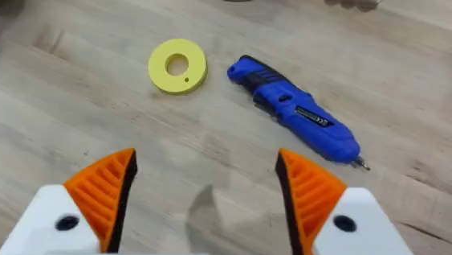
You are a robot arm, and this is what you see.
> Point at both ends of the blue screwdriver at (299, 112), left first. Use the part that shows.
(236, 59) and (368, 171)
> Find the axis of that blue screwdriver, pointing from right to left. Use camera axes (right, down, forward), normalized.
(-0.70, -0.67, 0.24)
